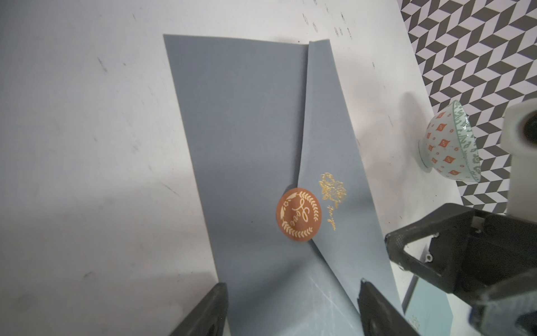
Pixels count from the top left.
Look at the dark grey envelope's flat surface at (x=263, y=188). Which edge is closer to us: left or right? The left edge
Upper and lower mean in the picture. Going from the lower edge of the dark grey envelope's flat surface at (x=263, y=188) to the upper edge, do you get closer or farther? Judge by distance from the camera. Farther
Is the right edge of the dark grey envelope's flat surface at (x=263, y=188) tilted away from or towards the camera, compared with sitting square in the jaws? Away from the camera
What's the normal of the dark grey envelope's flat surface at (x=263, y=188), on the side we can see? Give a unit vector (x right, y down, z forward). (0.46, -0.23, -0.86)
